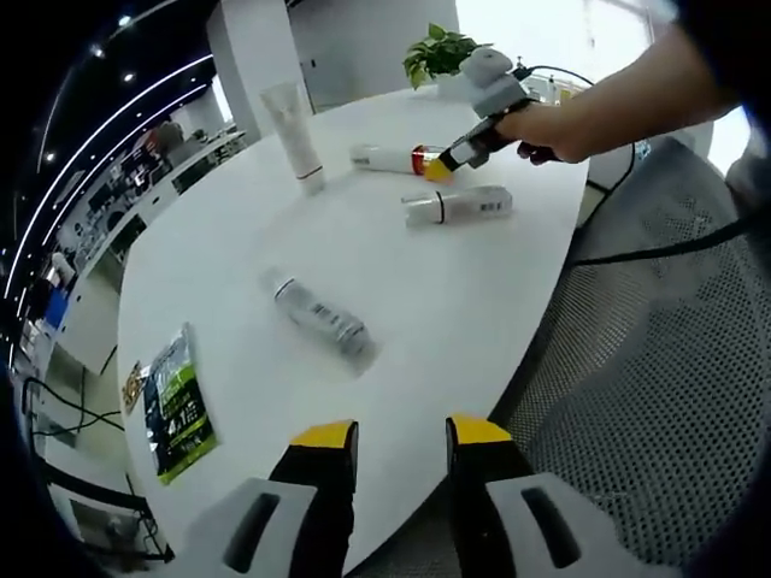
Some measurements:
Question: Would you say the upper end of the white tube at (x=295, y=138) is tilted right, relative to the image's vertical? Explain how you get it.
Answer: Ends: upper (x=275, y=85); lower (x=317, y=191)
Result: no

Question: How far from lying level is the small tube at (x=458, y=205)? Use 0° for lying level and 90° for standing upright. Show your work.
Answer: Ends: right (x=511, y=198); left (x=405, y=215)
Axis, left to right (right, down, forward): x=0.97, y=-0.22, z=-0.09
Up: x=-0.17, y=-0.63, z=-0.76
Result: 2°

